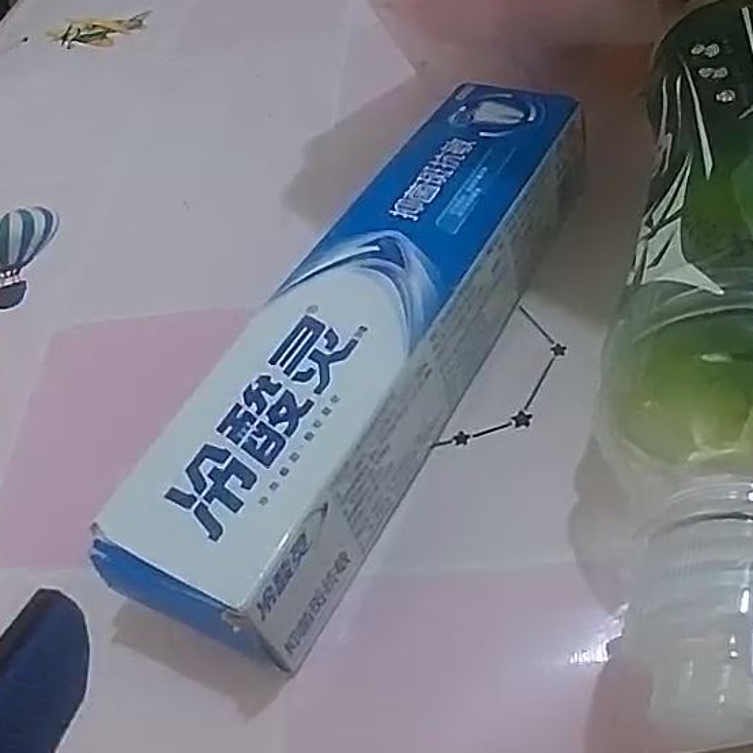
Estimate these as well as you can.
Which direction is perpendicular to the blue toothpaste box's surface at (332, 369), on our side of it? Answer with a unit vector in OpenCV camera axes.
x=-0.11, y=-0.62, z=-0.77
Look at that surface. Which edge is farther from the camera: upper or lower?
Upper.
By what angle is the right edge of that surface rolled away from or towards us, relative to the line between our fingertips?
4 degrees towards.
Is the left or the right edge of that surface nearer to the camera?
Right.
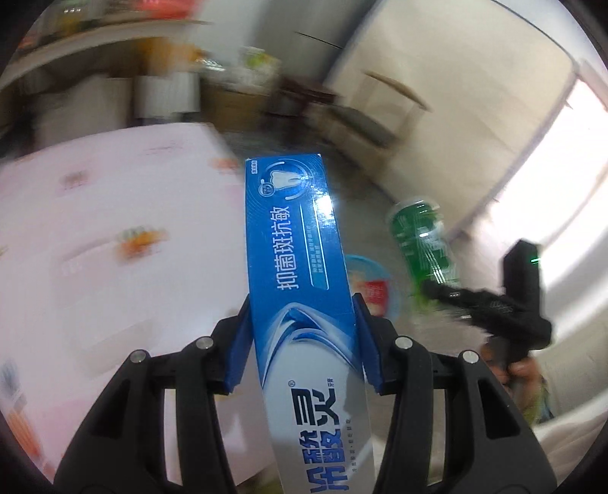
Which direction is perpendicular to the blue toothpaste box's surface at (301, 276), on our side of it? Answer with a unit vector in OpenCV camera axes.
x=0.01, y=-0.43, z=-0.90
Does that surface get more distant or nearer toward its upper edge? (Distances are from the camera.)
More distant.
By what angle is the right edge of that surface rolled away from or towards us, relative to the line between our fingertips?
0 degrees.
